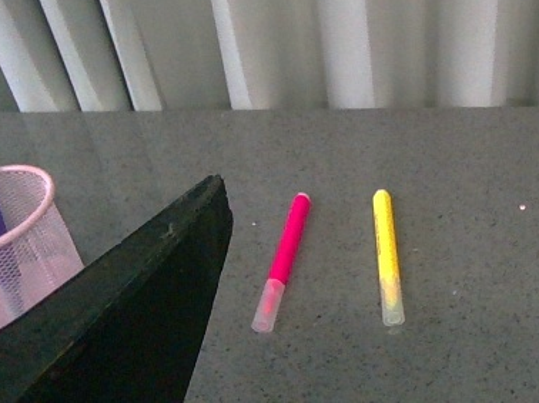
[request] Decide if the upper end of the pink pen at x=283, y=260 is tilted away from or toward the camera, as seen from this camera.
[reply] Away.
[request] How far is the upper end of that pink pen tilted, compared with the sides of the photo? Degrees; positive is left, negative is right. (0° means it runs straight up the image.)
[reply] -18
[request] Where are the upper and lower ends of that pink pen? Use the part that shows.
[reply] x=305, y=193 and x=260, y=332
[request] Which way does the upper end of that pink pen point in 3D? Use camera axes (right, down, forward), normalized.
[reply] x=0.25, y=-0.66, z=0.70
